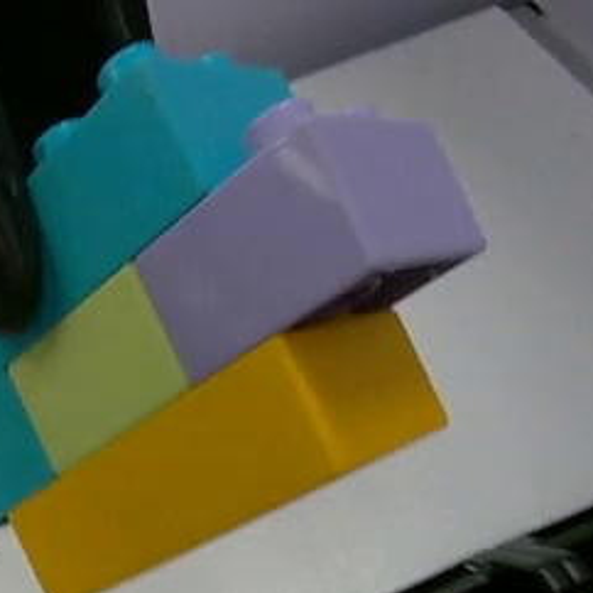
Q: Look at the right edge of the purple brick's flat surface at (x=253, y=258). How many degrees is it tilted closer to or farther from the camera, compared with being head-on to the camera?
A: 30° closer
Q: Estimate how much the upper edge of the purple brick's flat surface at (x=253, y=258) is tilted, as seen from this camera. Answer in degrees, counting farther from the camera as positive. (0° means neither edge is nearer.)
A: -3
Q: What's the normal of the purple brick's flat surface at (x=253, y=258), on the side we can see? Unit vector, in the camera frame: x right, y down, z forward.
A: x=-0.46, y=0.07, z=-0.88
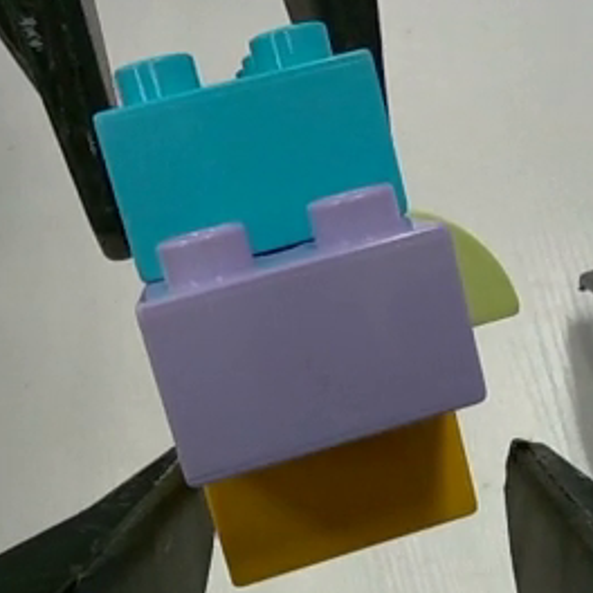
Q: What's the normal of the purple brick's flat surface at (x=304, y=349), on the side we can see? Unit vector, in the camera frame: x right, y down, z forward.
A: x=0.09, y=0.12, z=-0.99
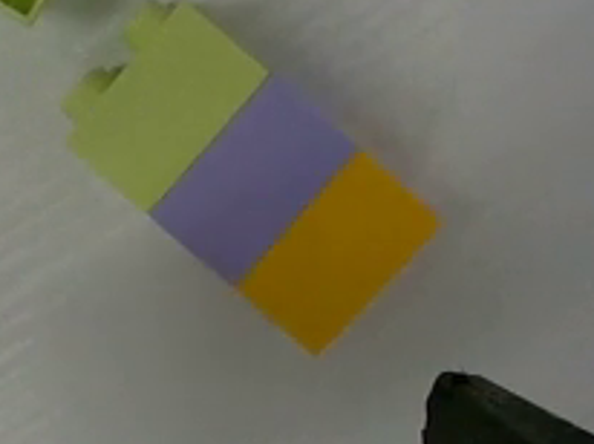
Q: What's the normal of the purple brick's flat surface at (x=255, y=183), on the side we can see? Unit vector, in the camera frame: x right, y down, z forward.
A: x=0.08, y=0.17, z=-0.98
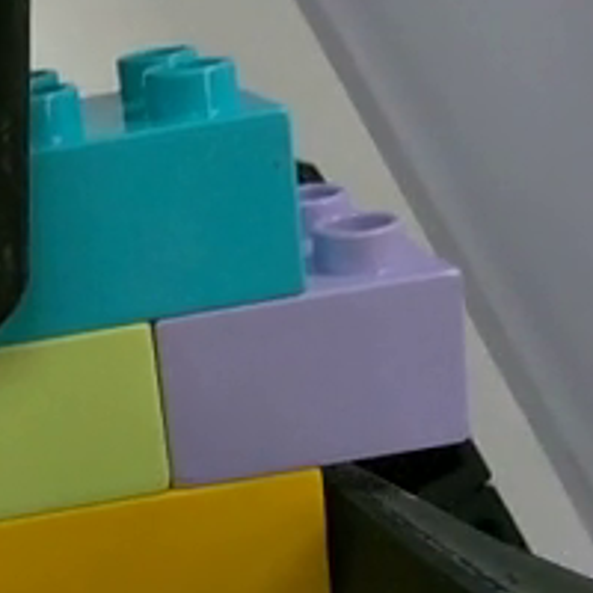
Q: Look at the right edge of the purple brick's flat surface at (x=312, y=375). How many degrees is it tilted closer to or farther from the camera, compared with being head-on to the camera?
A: 19° farther
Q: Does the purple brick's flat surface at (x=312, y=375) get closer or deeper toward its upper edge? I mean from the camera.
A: Closer
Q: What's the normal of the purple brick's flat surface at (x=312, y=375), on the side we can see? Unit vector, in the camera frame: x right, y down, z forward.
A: x=0.30, y=0.27, z=-0.91
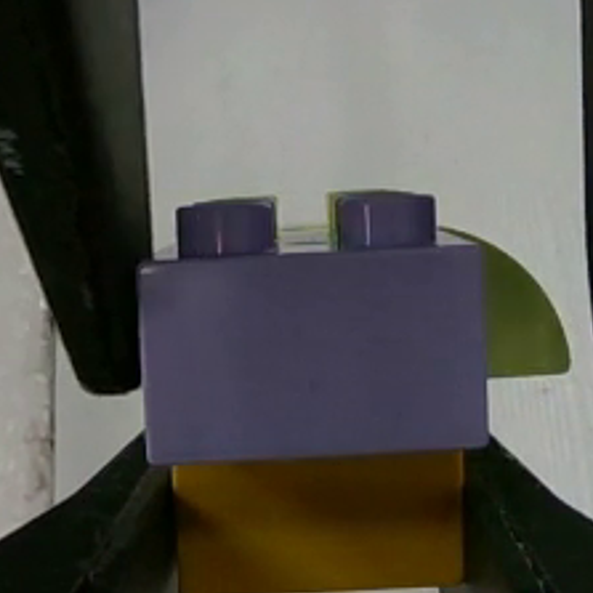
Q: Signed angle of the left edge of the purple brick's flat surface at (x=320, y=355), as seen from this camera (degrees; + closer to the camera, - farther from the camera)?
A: -2
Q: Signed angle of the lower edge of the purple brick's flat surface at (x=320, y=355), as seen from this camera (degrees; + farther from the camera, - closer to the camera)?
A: 5
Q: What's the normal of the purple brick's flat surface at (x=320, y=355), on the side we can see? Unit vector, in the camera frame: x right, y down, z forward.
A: x=-0.06, y=0.04, z=-1.00
